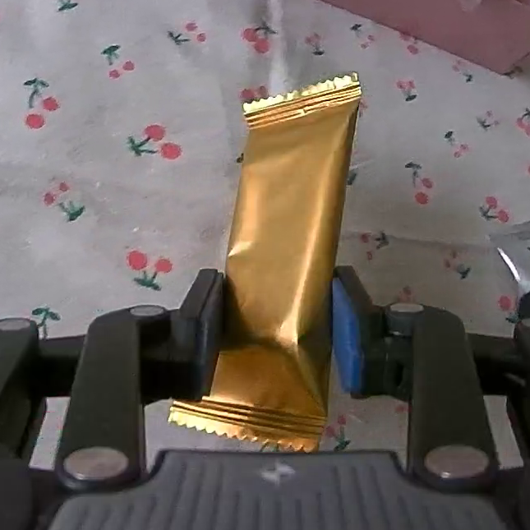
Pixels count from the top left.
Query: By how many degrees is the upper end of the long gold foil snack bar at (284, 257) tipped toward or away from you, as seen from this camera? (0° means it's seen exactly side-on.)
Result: 17° away
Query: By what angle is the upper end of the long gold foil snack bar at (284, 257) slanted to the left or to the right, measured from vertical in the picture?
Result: 6° right
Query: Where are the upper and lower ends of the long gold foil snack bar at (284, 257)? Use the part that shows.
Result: (304, 68) and (263, 444)
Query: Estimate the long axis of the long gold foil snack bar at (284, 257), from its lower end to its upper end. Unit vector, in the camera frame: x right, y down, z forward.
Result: [0.11, -0.96, 0.25]
